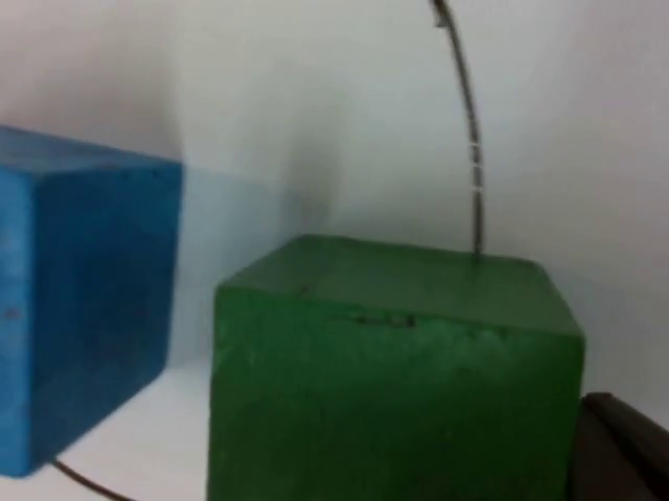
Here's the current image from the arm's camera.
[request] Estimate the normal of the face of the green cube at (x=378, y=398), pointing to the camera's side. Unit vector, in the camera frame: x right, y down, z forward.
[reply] (-0.20, 0.11, -0.97)
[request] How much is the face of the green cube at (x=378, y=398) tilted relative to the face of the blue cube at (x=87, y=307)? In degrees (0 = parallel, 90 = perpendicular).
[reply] 88 degrees.
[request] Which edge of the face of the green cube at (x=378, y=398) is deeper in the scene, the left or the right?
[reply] The left edge.
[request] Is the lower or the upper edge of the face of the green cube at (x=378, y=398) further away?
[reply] The lower edge.
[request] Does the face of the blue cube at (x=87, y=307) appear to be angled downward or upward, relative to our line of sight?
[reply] Downward.
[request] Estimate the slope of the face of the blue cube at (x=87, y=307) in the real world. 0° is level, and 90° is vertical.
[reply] 88 degrees.
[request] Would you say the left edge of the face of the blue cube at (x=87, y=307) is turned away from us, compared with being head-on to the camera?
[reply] Nope.
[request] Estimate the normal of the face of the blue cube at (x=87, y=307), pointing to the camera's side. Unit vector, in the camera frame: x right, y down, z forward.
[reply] (0.96, 0.16, -0.22)
